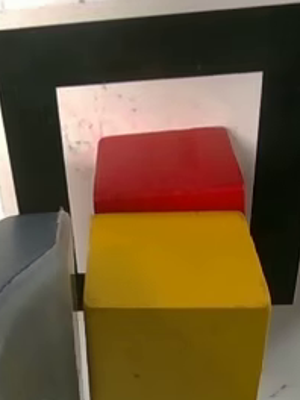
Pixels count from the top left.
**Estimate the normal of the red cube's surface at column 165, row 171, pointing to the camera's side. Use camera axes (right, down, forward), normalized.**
x=-0.07, y=-0.85, z=-0.52

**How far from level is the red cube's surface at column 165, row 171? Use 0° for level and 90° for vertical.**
88°.

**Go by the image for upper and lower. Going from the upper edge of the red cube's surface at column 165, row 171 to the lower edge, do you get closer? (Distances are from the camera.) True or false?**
True.

